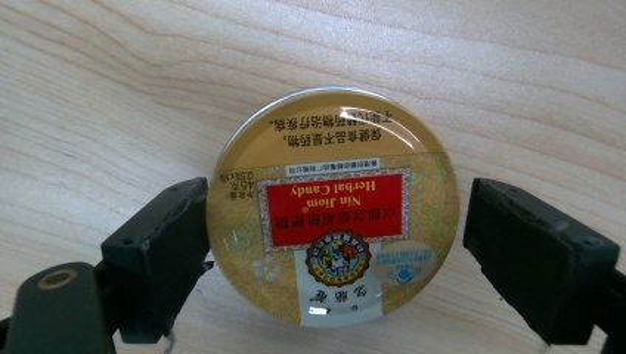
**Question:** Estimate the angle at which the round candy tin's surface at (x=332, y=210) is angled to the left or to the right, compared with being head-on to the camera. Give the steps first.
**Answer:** Normal (right, down, forward): (0.06, 0.27, -0.96)
Result: To the right by 7°

